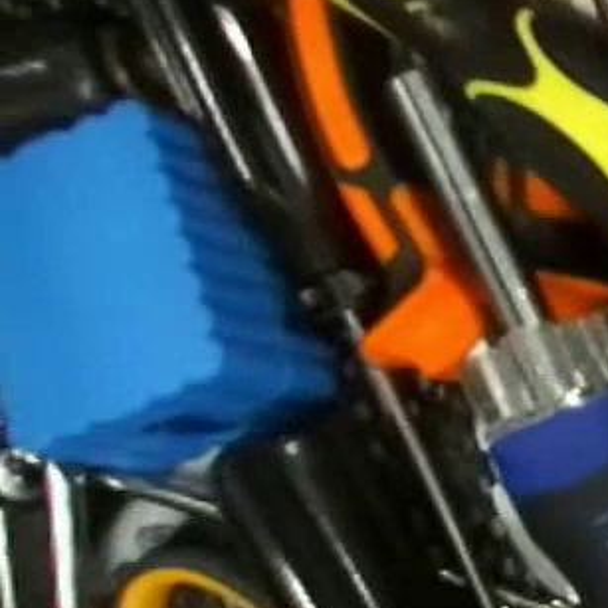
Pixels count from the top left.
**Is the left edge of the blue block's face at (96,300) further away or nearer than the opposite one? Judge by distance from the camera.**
Further away.

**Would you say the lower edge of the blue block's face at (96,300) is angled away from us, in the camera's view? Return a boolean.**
False

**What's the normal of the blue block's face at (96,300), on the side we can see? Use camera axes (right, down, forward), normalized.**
x=-0.64, y=-0.19, z=-0.75

